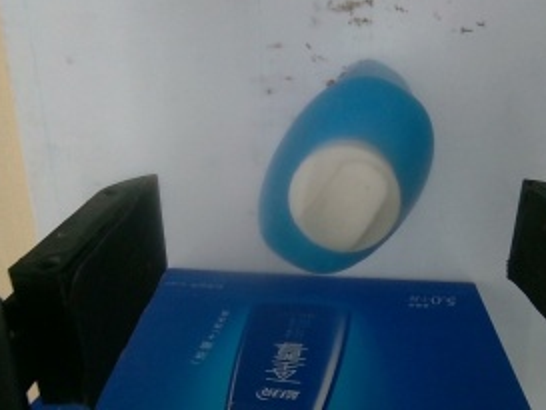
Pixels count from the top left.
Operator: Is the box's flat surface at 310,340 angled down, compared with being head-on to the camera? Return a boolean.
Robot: False
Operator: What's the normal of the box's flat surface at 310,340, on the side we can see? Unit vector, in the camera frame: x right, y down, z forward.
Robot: x=-0.04, y=-0.93, z=-0.36
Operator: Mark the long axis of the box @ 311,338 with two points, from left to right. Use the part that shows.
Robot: 111,328 and 520,347
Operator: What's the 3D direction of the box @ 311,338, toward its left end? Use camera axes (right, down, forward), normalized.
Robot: x=-0.99, y=-0.02, z=0.15
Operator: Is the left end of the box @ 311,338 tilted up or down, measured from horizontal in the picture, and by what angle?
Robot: Up by 3°.
